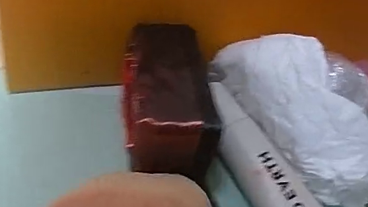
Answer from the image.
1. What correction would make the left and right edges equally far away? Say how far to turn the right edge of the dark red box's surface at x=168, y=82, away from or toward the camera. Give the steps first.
Normal (right, down, forward): (0.15, -0.70, -0.70)
Result: Turn it 10° toward the camera
